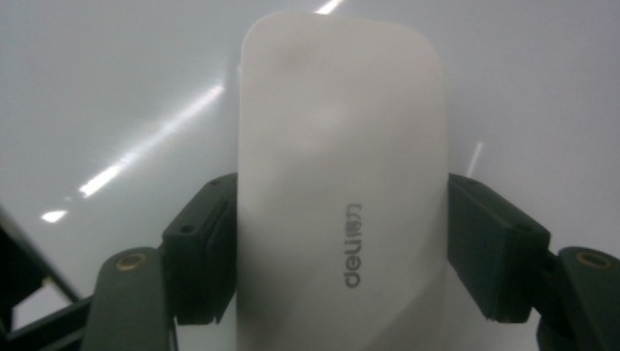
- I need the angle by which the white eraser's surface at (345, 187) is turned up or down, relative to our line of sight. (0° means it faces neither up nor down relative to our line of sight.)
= 4 degrees up
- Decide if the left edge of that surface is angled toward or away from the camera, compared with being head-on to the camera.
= toward
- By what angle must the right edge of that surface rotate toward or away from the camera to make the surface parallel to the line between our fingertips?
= turn it 8 degrees toward the camera
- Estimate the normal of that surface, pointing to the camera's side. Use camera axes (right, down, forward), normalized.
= x=0.14, y=-0.10, z=-0.98
